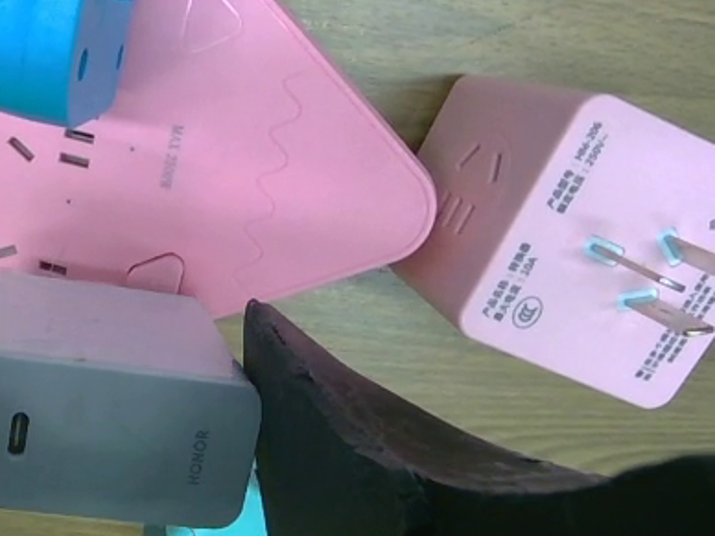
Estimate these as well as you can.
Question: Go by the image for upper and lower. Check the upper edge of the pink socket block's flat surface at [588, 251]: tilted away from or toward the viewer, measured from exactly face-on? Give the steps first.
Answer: Normal (right, down, forward): (0.30, 0.32, -0.90)
Result: Toward

